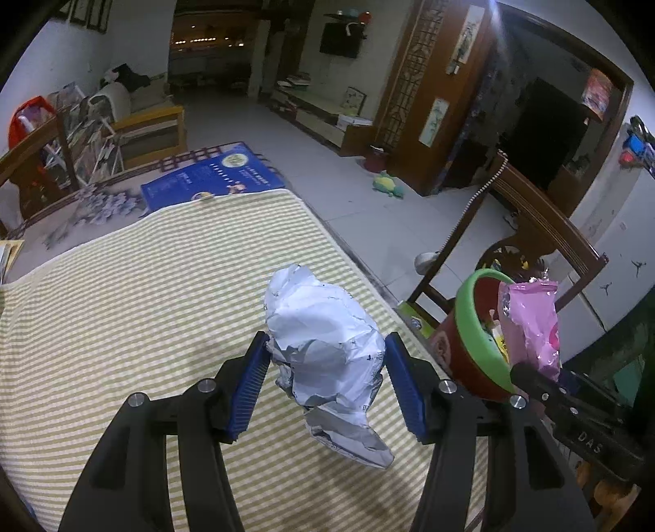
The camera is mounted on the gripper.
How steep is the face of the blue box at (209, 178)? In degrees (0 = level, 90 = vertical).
1°

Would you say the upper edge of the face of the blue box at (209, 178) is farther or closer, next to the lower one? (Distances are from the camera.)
Farther

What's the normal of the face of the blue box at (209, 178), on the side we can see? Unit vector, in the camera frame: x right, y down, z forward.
[0.22, -0.63, -0.75]

